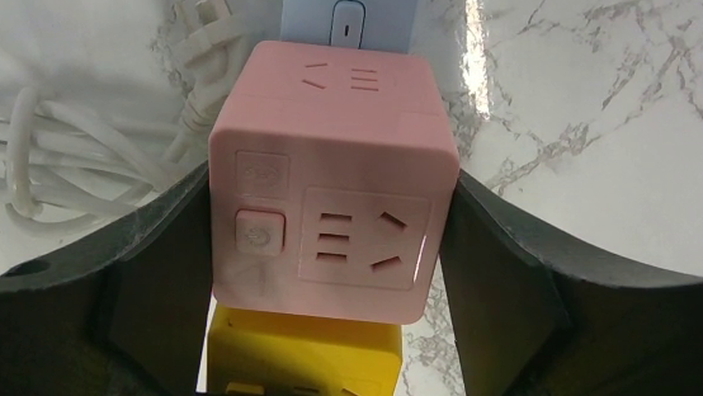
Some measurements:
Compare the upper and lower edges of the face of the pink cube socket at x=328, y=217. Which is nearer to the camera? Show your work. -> Normal (right, down, forward): x=-0.02, y=0.54, z=-0.84
Result: the upper edge
